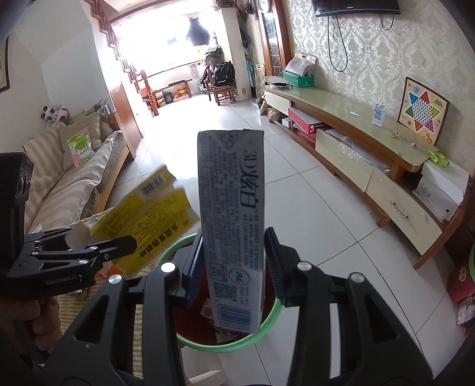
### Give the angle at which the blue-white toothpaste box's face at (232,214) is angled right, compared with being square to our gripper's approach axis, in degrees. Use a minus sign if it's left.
-15

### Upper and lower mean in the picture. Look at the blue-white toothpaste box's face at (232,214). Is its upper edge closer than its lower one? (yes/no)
yes

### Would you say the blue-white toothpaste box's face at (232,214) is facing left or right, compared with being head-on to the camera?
left

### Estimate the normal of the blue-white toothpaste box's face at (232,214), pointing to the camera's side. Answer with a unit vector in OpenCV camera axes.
x=-0.25, y=0.21, z=-0.95

